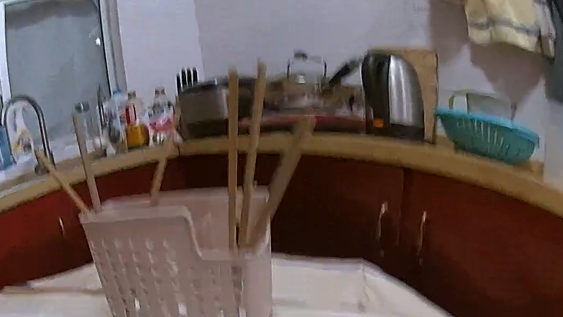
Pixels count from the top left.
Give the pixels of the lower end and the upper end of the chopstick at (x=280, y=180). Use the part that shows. (x=252, y=247) and (x=309, y=115)
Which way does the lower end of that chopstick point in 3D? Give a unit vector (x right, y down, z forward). [-0.31, 0.78, 0.54]
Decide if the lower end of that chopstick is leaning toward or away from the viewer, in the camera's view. away
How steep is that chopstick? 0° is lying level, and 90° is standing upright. 54°
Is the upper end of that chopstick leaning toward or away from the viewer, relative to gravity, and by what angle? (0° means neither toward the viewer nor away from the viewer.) 30° toward
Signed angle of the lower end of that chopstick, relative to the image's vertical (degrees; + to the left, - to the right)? 24
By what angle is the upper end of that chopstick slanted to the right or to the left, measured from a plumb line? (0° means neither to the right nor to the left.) 23° right
